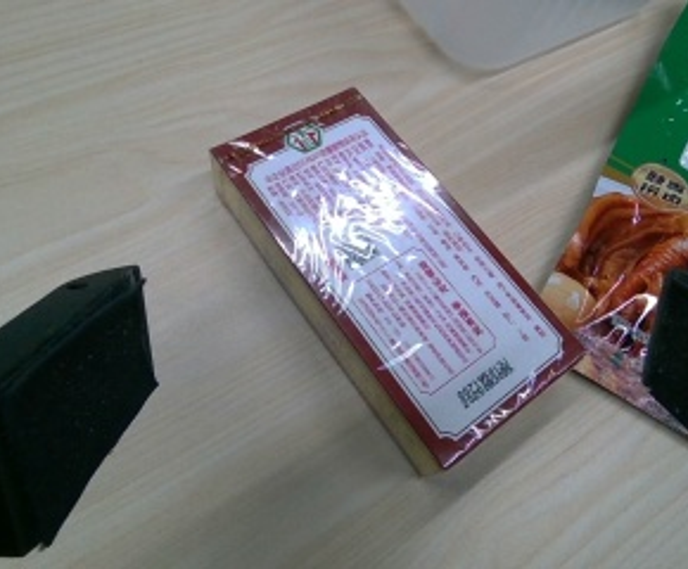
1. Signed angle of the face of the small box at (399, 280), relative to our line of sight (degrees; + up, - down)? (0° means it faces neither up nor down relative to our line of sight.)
25
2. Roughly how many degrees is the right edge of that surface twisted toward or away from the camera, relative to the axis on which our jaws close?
7 degrees away from the camera
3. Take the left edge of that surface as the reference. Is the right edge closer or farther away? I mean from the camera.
Farther away
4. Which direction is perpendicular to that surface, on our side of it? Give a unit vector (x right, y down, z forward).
[0.10, -0.41, -0.91]
